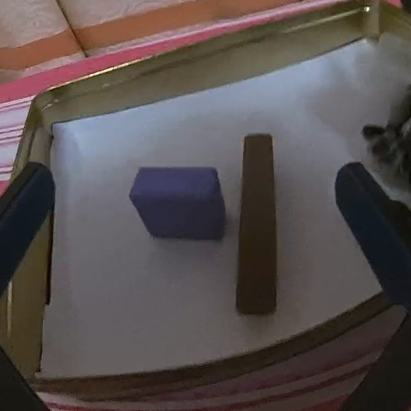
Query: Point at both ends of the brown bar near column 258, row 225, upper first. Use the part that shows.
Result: column 256, row 134 and column 256, row 315
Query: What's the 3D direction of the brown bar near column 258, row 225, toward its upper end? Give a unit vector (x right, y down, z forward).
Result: [0.09, -0.84, 0.54]
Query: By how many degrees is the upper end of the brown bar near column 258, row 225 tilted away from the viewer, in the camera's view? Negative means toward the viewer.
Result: 32
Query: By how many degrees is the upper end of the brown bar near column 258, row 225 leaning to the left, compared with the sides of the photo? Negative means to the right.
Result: 0
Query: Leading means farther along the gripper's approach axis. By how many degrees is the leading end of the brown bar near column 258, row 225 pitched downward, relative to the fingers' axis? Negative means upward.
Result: -19
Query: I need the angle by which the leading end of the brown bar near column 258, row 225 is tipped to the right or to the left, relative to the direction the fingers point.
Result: 7° to the right
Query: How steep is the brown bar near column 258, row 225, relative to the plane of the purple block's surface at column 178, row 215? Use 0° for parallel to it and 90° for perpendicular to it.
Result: 87°
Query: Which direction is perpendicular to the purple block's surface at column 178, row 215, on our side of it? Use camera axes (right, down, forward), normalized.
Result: [-0.12, 0.81, -0.58]
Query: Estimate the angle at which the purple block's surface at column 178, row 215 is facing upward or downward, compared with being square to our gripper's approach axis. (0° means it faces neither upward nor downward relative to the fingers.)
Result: 16° downward
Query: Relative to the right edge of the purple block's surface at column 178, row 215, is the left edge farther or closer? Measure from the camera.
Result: farther
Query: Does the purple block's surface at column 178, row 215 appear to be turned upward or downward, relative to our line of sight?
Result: downward
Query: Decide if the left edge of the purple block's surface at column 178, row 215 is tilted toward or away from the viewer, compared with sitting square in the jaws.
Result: away from the viewer
